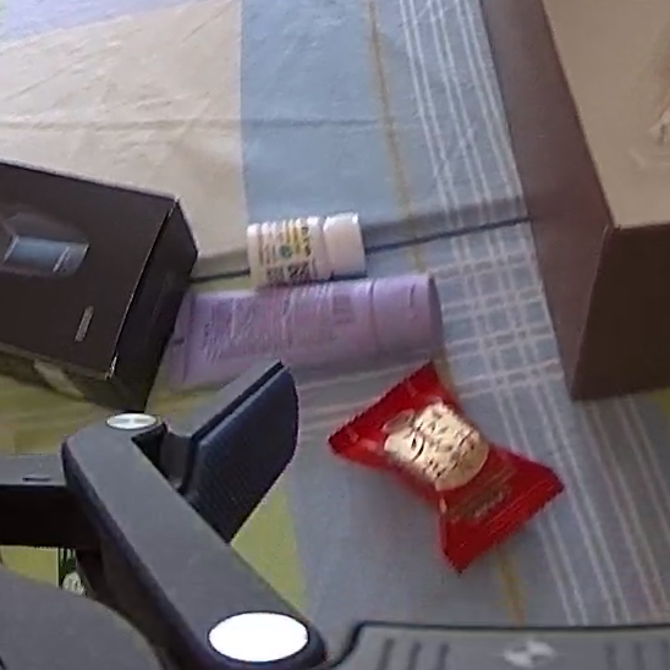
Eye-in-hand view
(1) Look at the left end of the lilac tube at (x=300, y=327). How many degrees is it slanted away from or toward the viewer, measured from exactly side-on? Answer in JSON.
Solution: {"direction": "away", "degrees": 22}
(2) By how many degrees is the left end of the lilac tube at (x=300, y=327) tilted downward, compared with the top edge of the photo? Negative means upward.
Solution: 5
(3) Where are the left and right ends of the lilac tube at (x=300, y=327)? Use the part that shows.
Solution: (x=161, y=338) and (x=439, y=313)
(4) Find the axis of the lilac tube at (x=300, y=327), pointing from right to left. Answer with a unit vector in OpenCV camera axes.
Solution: [-0.94, 0.09, 0.33]
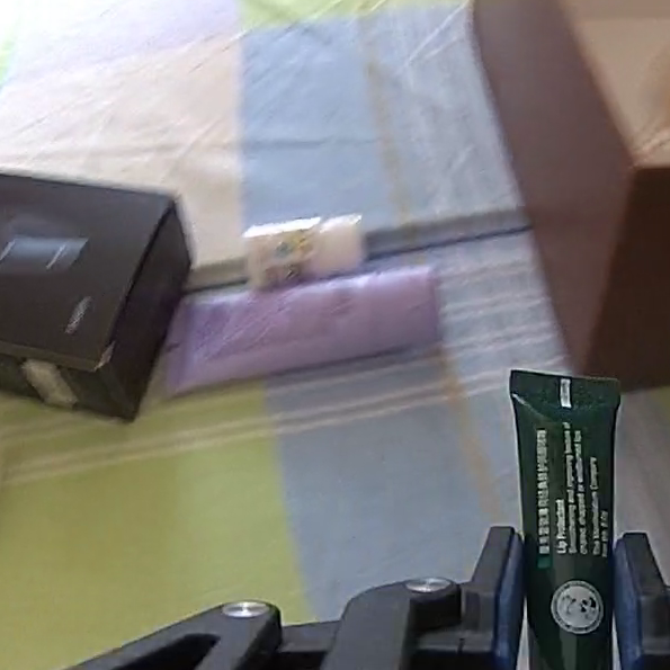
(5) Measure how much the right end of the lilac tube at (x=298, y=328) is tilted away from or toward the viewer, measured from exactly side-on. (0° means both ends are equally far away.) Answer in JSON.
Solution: {"direction": "toward", "degrees": 19}
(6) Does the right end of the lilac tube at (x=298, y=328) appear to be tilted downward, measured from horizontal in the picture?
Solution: nope
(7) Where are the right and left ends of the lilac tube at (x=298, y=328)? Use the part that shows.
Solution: (x=439, y=306) and (x=157, y=352)
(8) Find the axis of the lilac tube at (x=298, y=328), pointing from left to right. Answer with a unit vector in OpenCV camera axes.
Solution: [0.95, -0.15, -0.27]
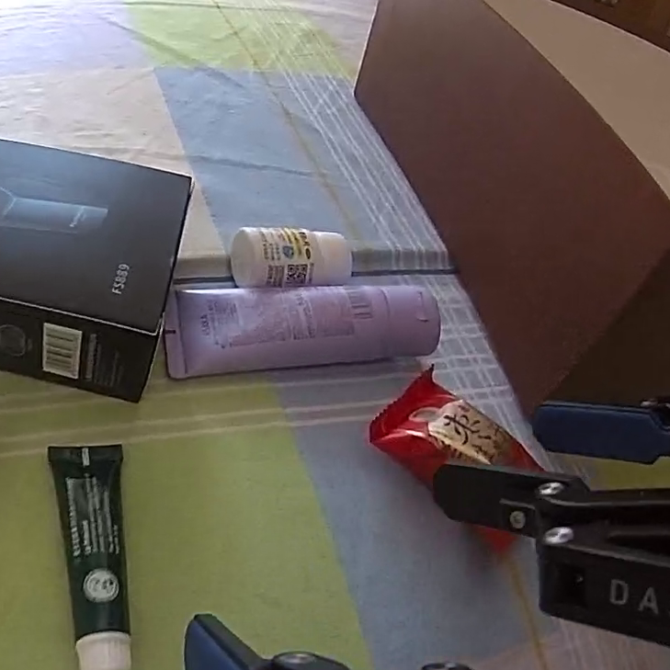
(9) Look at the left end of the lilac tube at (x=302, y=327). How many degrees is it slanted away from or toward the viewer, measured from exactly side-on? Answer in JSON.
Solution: {"direction": "toward", "degrees": 9}
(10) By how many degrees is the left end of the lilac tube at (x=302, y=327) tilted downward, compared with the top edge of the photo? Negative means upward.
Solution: 2
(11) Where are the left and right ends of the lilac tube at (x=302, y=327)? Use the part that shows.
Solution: (x=164, y=334) and (x=440, y=323)
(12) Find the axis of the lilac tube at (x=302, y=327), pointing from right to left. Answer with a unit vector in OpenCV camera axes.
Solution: [-0.98, 0.05, -0.20]
